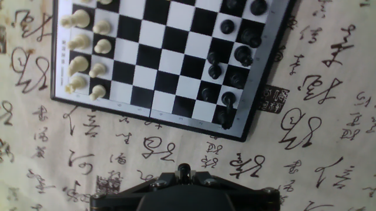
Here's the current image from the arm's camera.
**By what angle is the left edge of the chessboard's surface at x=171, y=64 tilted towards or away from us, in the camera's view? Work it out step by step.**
Normal (right, down, forward): x=-0.07, y=0.39, z=-0.92
Result: 8° away from us

